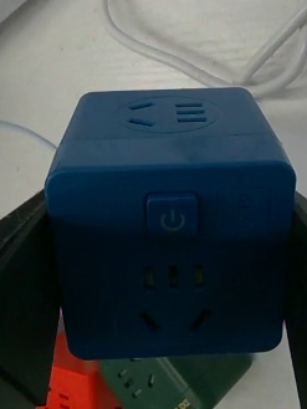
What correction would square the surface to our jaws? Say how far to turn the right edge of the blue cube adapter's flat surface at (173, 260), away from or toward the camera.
Turn it 2° toward the camera
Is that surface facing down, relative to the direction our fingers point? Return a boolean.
False
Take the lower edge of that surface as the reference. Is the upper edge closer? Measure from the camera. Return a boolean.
True
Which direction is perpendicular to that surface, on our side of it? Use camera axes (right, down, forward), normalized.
[-0.02, 0.45, -0.89]
